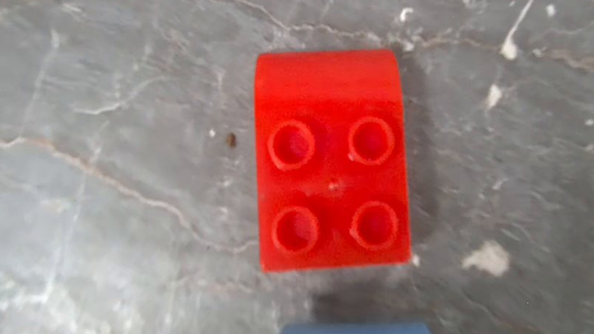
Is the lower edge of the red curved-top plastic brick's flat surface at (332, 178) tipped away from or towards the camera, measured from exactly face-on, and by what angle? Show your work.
Normal (right, down, forward): [-0.05, -0.01, -1.00]
Result: 0°.
